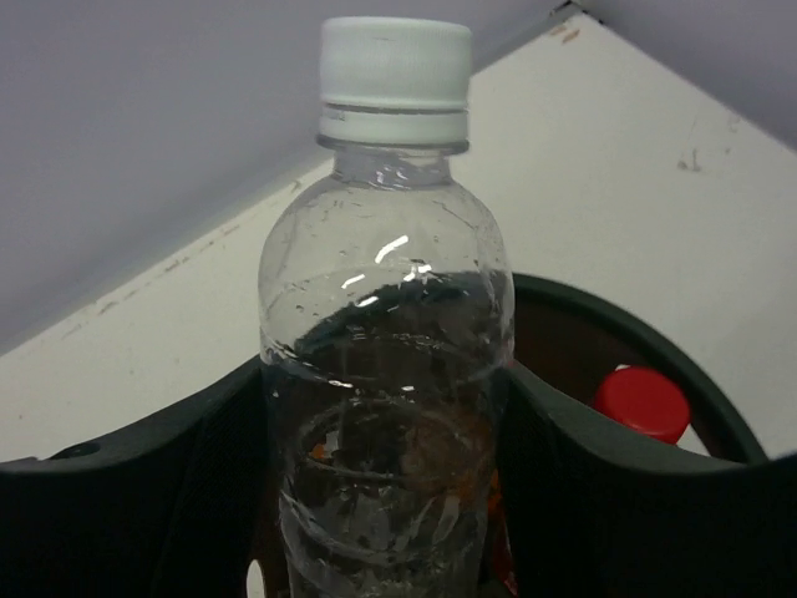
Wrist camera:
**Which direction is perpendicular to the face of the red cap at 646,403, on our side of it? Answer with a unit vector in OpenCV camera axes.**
x=-0.05, y=-0.55, z=-0.84

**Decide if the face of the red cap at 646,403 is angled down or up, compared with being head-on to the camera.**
up

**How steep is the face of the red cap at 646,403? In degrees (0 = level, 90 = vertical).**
7°

